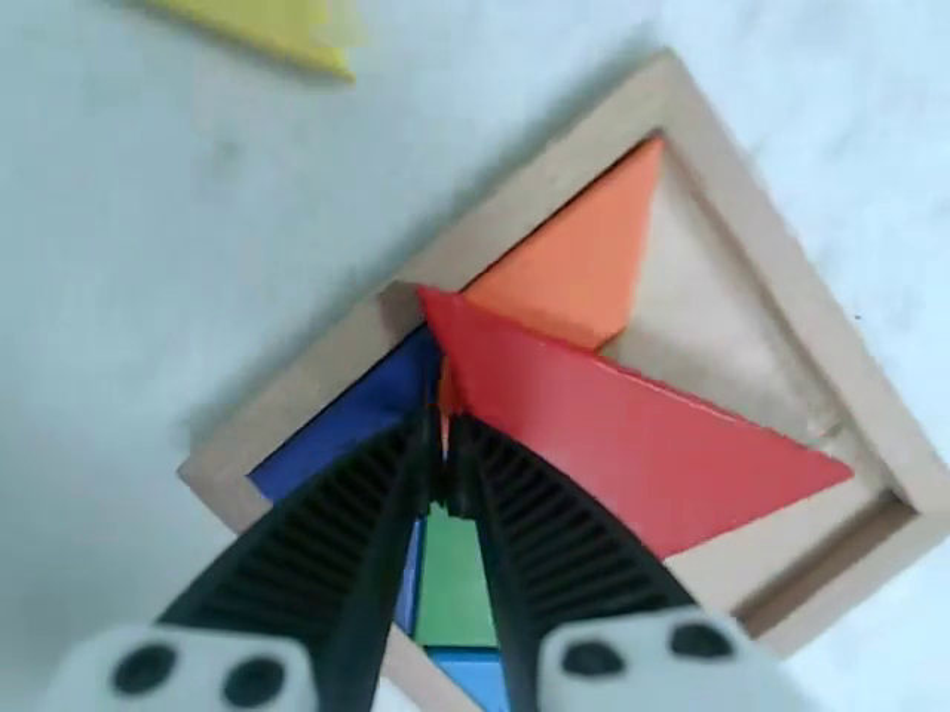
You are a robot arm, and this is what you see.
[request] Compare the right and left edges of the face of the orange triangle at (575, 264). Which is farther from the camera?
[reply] the right edge
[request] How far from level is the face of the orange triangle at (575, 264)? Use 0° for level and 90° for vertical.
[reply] 4 degrees
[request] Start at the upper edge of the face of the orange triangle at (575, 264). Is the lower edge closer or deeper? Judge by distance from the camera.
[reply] deeper
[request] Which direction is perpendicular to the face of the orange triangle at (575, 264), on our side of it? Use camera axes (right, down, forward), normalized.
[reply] (0.08, 0.27, -0.96)
